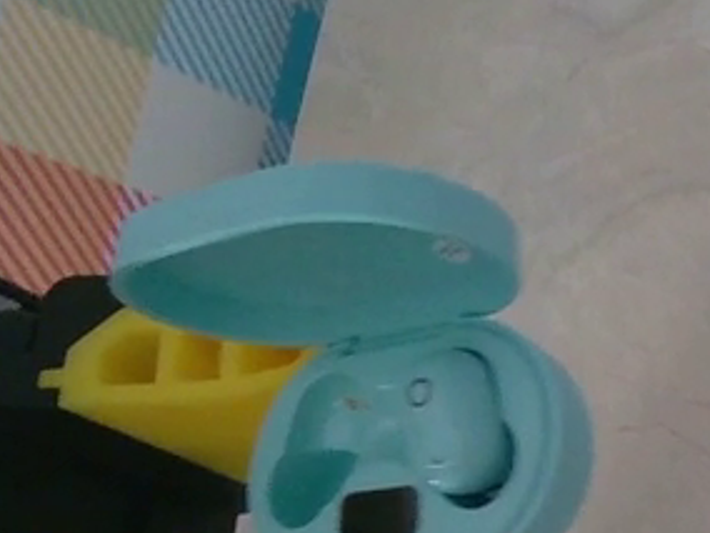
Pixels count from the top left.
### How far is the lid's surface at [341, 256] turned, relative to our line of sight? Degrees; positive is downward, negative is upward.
62

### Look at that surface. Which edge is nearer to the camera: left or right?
Right

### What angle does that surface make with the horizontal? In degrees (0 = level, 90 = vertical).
83°

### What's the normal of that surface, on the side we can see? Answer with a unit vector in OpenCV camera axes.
[-0.14, 0.88, -0.46]

